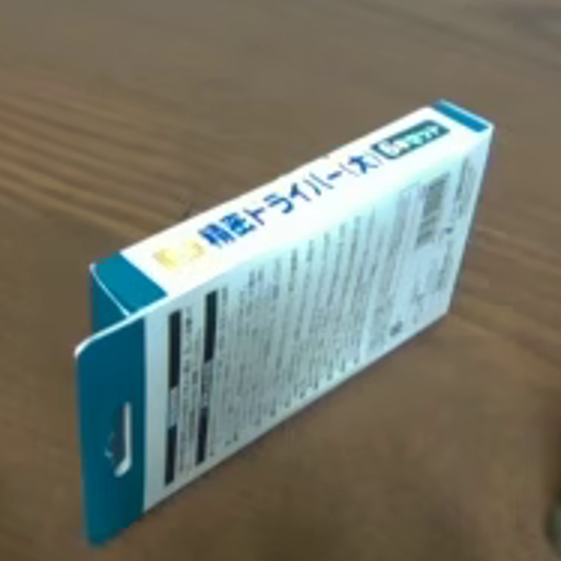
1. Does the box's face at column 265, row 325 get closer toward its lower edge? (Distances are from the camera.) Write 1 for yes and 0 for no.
0
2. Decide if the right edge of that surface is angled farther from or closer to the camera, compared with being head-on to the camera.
Farther from the camera
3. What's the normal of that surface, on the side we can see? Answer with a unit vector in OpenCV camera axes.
x=0.68, y=0.53, z=-0.51
